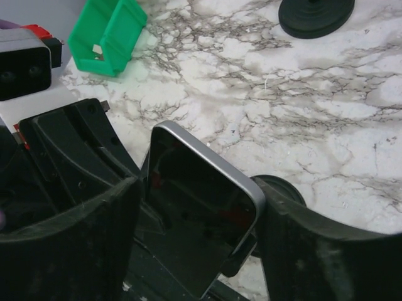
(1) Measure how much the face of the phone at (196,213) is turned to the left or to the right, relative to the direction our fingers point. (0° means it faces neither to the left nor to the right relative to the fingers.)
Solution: Left by 37 deg.
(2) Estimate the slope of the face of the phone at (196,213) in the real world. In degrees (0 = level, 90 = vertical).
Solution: 42 deg.
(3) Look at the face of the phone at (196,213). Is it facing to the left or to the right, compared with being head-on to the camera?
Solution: Left.
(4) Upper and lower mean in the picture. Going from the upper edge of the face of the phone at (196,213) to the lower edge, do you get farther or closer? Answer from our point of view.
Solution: Farther.
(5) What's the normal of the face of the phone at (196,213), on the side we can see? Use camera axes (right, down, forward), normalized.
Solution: [-0.58, 0.39, -0.71]
